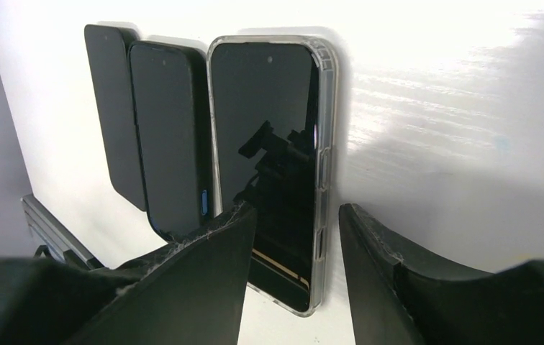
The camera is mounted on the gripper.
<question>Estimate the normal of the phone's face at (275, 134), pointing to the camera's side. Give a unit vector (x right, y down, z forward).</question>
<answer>[-0.68, 0.24, -0.69]</answer>
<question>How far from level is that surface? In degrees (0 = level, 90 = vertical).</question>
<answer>3 deg.</answer>
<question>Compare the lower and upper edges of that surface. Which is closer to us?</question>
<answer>The upper edge.</answer>
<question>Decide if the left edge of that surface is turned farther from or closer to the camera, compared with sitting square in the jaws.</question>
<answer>Farther from the camera.</answer>
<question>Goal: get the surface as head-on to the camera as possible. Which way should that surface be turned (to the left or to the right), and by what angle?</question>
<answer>Turn it 43 deg to the right.</answer>
